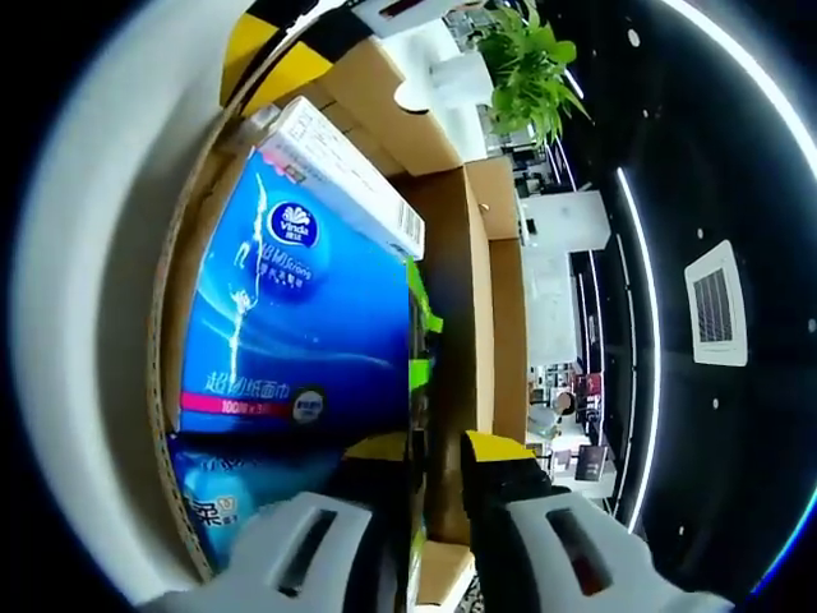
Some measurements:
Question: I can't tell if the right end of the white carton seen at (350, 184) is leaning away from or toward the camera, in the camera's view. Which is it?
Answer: Away

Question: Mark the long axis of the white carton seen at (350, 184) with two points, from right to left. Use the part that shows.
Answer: (426, 254) and (272, 120)

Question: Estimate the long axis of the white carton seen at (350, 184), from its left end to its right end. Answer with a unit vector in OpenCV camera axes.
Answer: x=0.51, y=0.28, z=0.81

